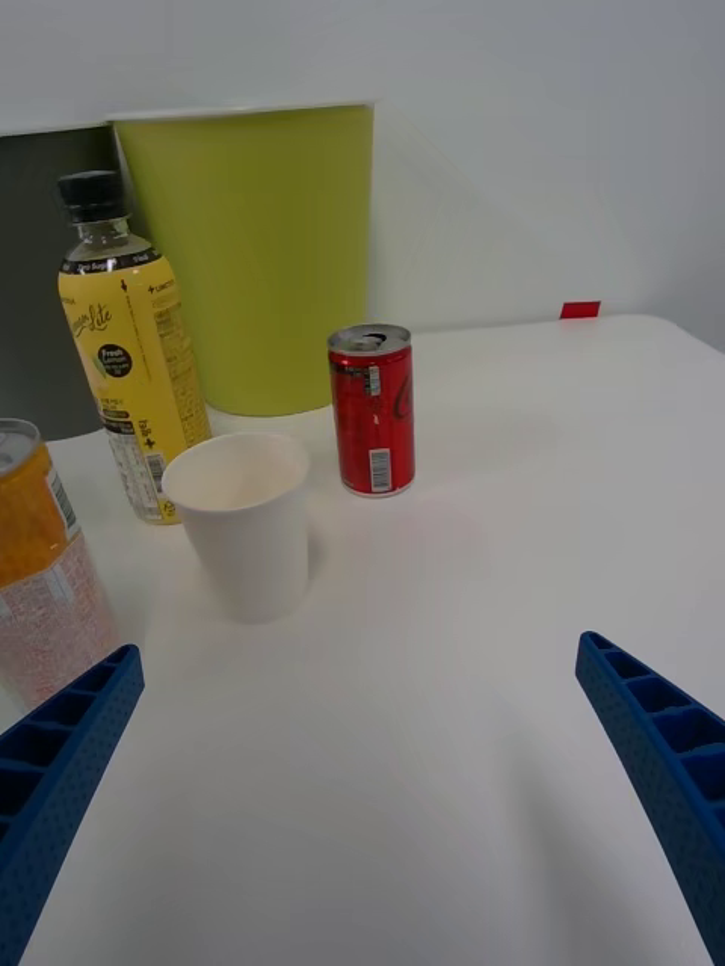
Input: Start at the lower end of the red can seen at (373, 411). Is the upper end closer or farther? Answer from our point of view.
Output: closer
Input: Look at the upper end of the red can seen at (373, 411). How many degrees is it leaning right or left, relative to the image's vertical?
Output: left by 5 degrees
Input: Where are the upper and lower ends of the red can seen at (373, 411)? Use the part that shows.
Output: (365, 324) and (381, 496)
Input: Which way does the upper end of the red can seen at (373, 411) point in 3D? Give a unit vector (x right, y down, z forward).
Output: (-0.09, -0.85, -0.53)
